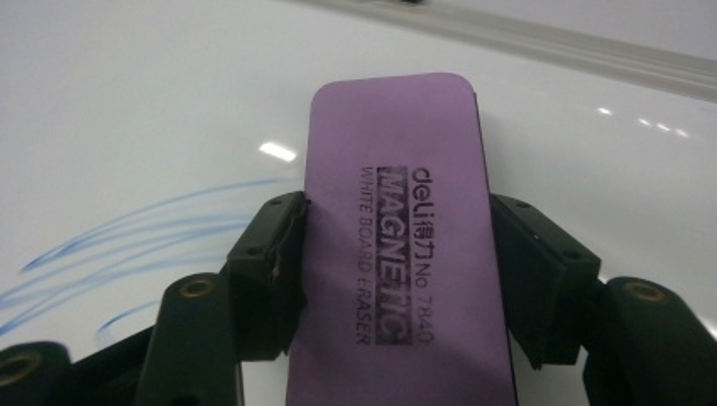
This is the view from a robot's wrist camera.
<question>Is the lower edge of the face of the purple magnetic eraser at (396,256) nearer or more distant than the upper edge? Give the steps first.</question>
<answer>Normal (right, down, forward): x=-0.13, y=-0.33, z=-0.93
Result: Nearer</answer>
